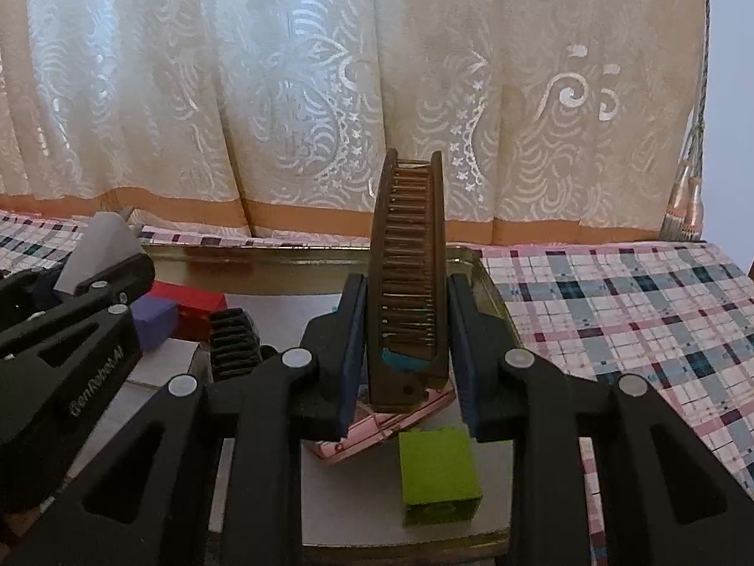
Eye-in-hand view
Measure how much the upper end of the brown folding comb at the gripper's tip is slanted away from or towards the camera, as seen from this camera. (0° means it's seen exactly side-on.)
30° away.
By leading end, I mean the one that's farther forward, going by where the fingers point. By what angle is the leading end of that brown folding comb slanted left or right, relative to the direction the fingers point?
1° right.
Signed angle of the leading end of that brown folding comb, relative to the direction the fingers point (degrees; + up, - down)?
35
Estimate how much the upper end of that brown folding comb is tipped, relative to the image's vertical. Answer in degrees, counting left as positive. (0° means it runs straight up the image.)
0
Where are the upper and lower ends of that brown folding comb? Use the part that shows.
(408, 149) and (407, 413)
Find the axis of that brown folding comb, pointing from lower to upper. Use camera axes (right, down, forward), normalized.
x=0.05, y=-0.90, z=0.44
